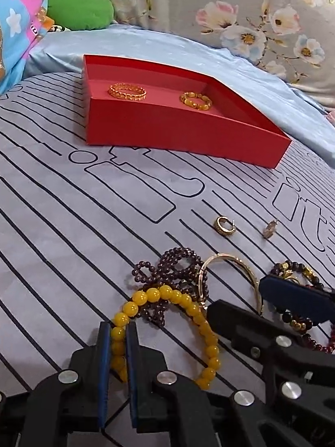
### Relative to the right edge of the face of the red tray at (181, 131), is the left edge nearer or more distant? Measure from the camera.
Nearer

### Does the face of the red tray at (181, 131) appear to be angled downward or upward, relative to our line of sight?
Down

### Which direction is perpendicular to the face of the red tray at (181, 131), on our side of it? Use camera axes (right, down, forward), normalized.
[0.24, 0.78, -0.58]

